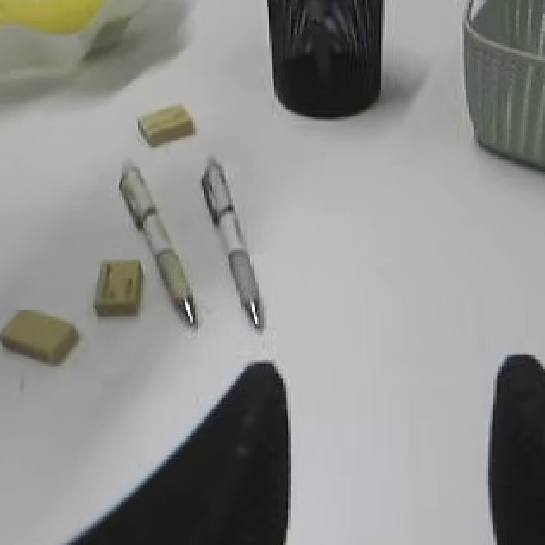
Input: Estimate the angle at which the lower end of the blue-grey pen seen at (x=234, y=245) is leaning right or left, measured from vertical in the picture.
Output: 18 deg right
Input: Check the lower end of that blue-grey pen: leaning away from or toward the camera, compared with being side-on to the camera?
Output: Toward
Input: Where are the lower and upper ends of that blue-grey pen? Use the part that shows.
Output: (x=261, y=330) and (x=206, y=160)
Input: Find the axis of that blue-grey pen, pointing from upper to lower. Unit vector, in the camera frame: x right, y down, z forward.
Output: [0.24, 0.67, -0.70]
